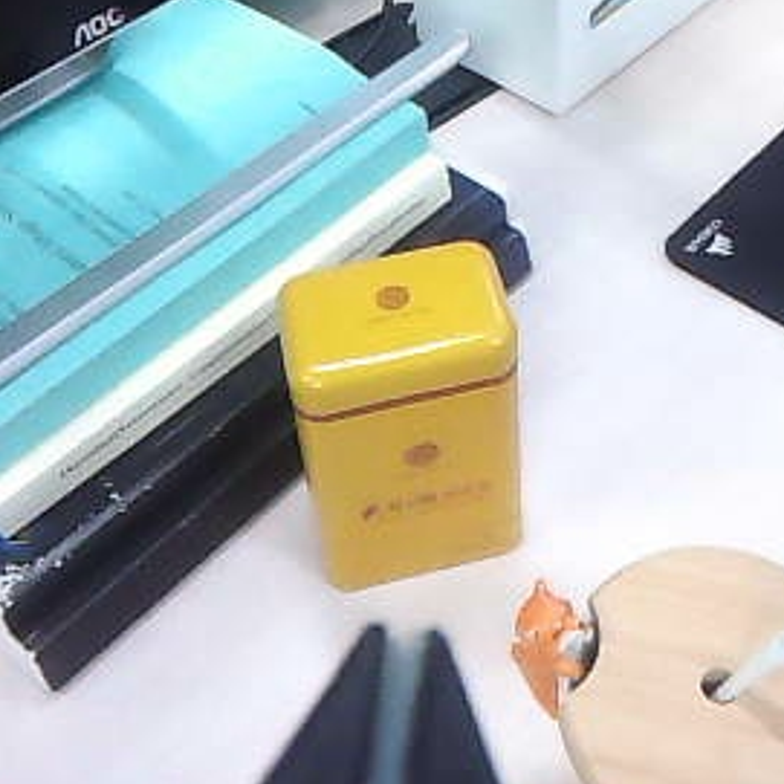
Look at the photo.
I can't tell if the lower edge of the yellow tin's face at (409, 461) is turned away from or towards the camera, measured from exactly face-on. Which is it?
away
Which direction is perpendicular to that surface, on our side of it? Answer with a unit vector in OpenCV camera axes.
x=0.17, y=0.76, z=-0.63
